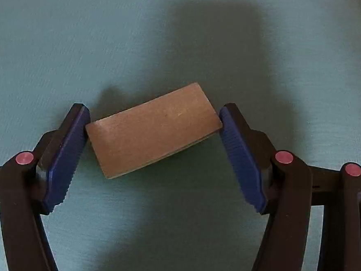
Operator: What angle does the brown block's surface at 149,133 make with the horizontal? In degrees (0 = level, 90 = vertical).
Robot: 4 degrees
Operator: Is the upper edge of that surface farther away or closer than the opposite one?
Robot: farther away
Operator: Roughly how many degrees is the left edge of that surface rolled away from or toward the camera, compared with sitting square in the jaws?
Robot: toward by 2 degrees
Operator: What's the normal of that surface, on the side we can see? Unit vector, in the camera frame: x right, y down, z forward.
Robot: [0.13, -0.35, -0.93]
